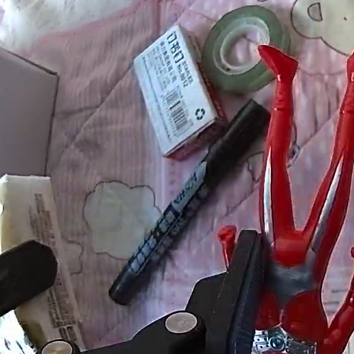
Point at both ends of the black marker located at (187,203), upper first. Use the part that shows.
(264,107) and (113,300)

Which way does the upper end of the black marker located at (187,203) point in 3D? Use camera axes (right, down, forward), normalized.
x=0.59, y=-0.76, z=-0.27

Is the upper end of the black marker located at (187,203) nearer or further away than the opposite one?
Nearer.

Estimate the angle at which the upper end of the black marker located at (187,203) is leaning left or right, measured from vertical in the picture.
Right by 38°.

